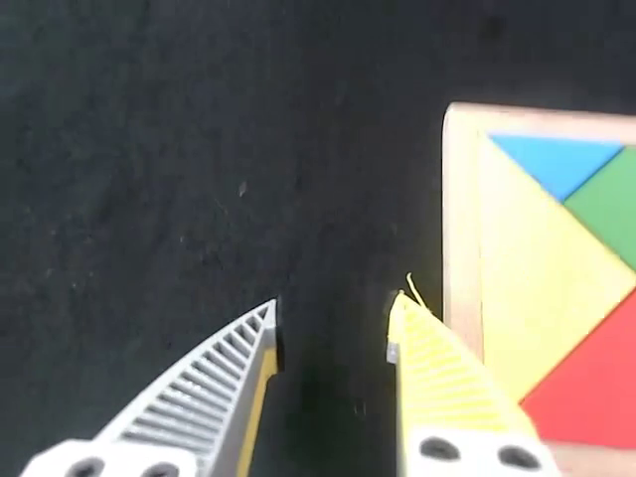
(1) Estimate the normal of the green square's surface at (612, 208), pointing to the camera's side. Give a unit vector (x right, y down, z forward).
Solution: x=-0.01, y=-0.21, z=-0.98
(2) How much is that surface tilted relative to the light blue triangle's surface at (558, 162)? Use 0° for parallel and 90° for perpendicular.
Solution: 1°.
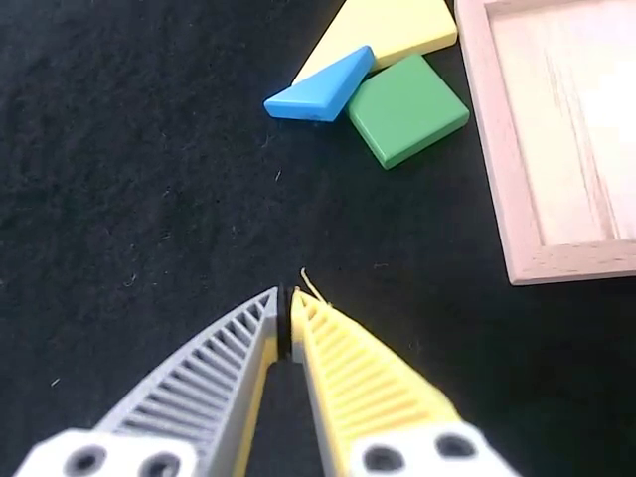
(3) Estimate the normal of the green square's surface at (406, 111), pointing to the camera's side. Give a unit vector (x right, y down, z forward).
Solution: x=-0.17, y=-0.30, z=-0.94
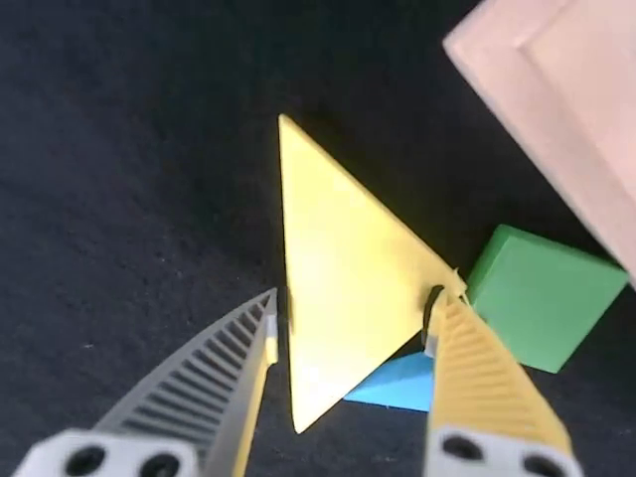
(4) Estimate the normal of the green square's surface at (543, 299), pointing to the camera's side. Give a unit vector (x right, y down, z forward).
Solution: x=0.04, y=0.46, z=-0.89
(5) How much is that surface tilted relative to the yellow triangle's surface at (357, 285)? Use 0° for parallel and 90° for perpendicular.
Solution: 8°.
